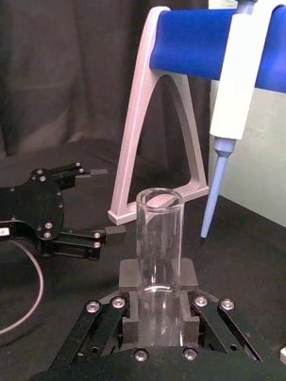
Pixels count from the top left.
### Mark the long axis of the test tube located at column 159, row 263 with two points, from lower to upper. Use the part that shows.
column 160, row 346 and column 159, row 188

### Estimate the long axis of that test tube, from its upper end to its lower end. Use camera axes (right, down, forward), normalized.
x=0.02, y=0.92, z=0.40

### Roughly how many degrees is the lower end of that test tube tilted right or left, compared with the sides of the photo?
0 degrees

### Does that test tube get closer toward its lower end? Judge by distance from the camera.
No

